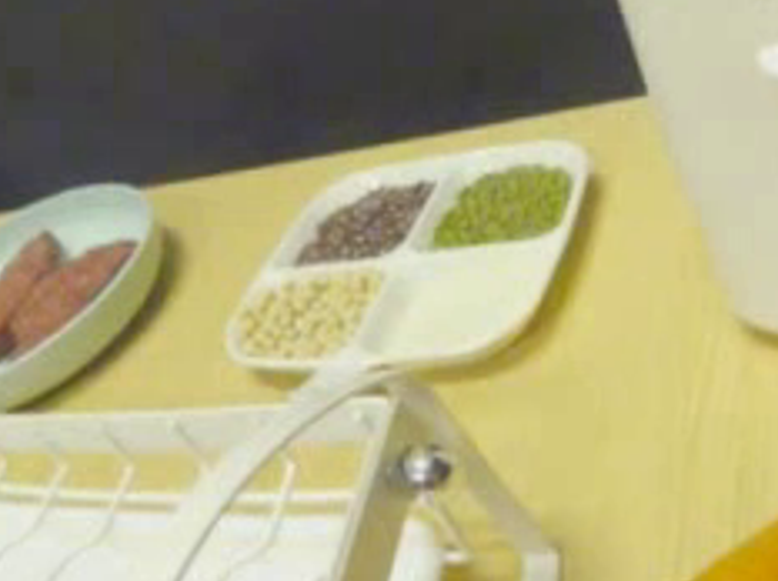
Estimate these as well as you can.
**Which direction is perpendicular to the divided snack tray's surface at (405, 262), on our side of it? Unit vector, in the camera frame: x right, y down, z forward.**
[-0.43, -0.76, -0.50]

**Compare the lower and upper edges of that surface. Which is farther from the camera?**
the upper edge

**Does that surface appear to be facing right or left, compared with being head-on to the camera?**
left

